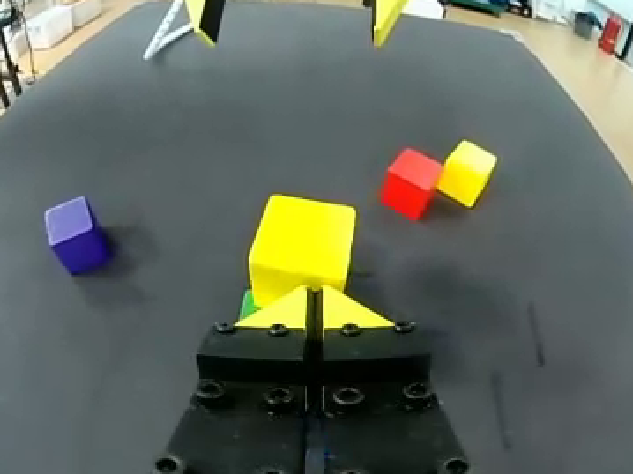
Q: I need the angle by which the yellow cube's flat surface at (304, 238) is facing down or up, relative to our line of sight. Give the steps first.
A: Normal (right, down, forward): x=0.03, y=-0.56, z=-0.83
Result: up by 34 degrees
